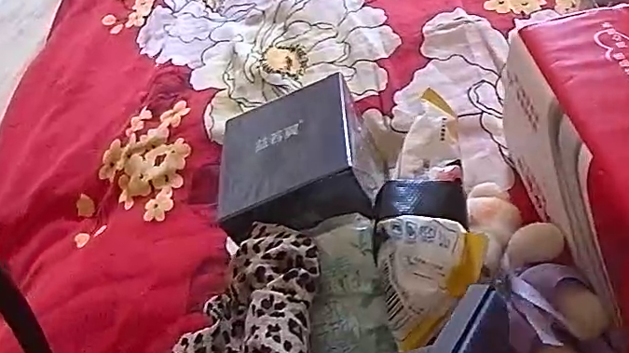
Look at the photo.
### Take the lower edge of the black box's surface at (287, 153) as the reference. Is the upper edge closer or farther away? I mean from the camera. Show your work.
Normal (right, down, forward): (-0.43, -0.62, -0.65)
Result: farther away

